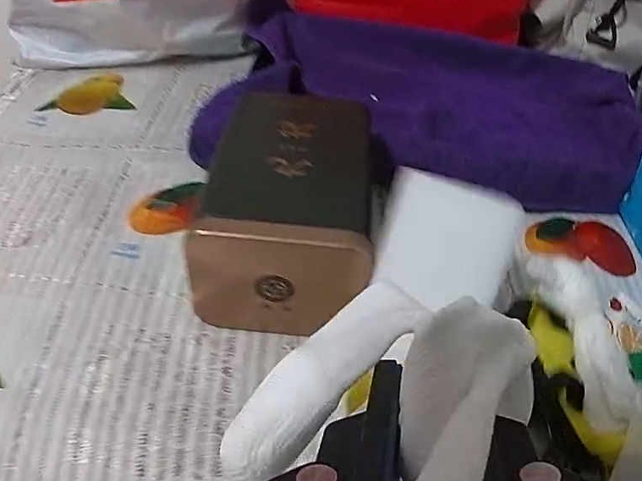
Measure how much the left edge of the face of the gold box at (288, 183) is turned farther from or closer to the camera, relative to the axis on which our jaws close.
closer to the camera by 11°

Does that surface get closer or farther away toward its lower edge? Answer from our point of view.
closer

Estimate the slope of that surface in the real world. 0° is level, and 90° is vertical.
0°

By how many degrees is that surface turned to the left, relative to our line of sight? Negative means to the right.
-2

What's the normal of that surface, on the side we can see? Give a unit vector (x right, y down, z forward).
x=0.06, y=-0.71, z=-0.71

